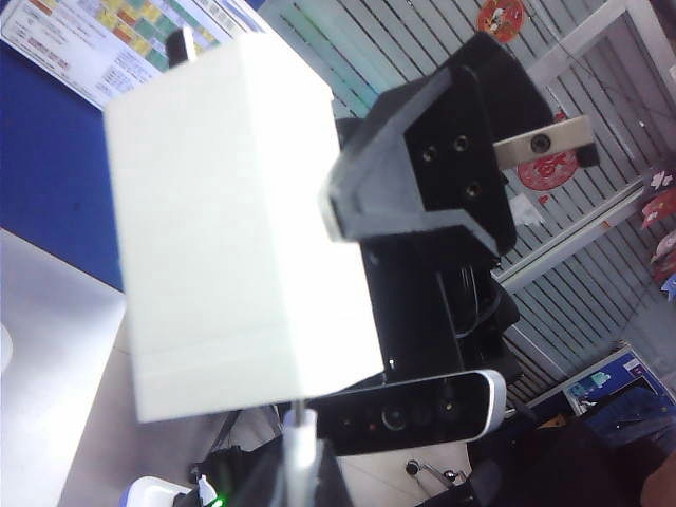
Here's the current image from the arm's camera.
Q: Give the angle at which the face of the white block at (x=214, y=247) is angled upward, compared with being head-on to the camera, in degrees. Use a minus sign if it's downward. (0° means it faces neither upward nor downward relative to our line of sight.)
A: 8
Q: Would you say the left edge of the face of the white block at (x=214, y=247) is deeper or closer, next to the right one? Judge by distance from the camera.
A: Deeper
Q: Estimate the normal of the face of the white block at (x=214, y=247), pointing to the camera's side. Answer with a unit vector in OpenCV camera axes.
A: (-0.37, -0.10, -0.92)
